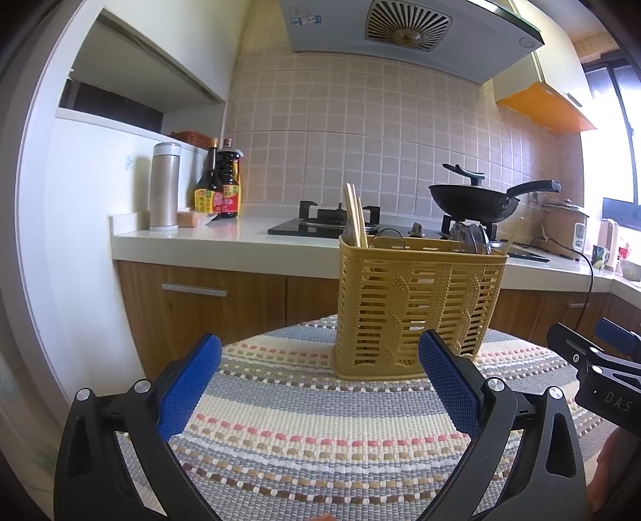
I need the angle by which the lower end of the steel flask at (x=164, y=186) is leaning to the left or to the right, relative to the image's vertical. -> Left by 2°
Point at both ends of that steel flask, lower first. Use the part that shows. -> (x=164, y=229) and (x=167, y=142)
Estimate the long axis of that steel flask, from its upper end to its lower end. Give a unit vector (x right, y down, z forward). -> (-0.05, 0.97, 0.23)
